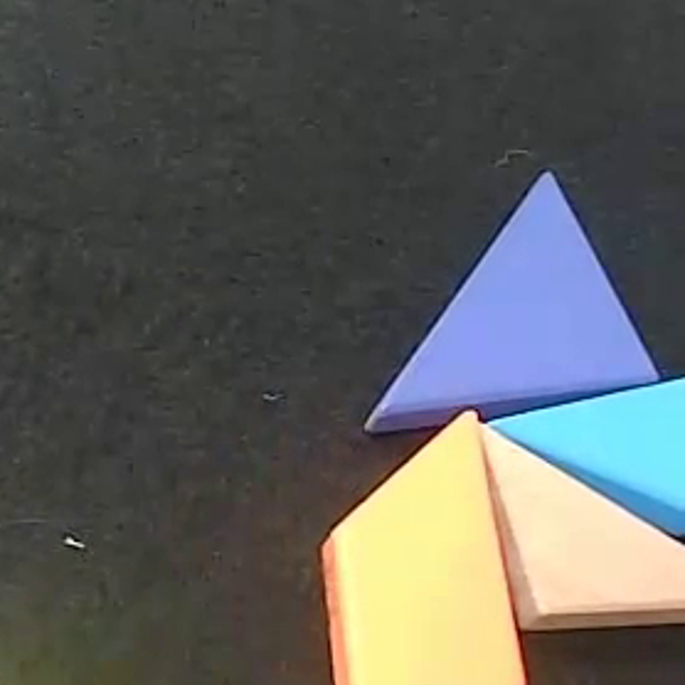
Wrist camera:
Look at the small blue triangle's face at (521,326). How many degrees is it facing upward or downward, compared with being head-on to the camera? 36° up
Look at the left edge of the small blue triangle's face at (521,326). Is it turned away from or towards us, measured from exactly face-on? towards
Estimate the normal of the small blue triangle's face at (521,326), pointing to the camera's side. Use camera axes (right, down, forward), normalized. x=0.17, y=-0.56, z=-0.81
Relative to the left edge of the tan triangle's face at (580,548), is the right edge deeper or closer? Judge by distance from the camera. deeper
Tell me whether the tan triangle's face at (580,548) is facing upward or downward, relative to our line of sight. up
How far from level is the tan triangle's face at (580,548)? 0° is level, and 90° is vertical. 2°
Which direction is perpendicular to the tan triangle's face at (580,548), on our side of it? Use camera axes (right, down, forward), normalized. x=0.28, y=-0.54, z=-0.79
